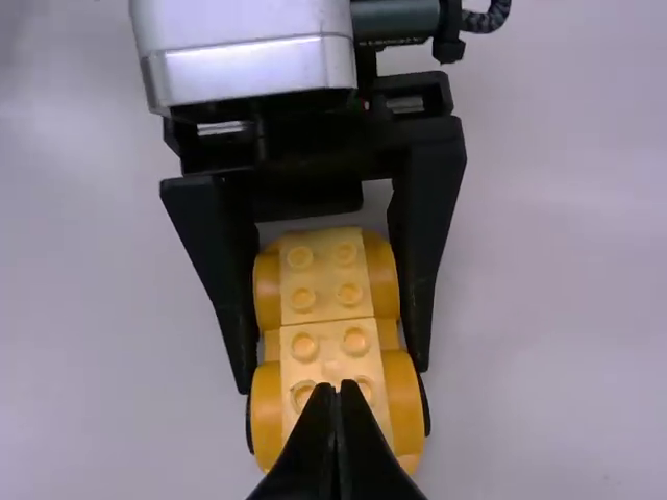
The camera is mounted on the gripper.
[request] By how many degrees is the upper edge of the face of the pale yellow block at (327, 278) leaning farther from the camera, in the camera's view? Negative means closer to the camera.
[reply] 24
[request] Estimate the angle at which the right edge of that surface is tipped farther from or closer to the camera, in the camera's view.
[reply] 6 deg closer
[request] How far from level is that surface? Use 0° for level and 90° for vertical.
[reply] 4 deg
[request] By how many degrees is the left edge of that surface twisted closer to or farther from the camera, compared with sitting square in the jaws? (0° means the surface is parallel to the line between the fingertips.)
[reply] 4 deg farther
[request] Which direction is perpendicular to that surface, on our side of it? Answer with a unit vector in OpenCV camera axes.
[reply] x=-0.08, y=-0.47, z=-0.88
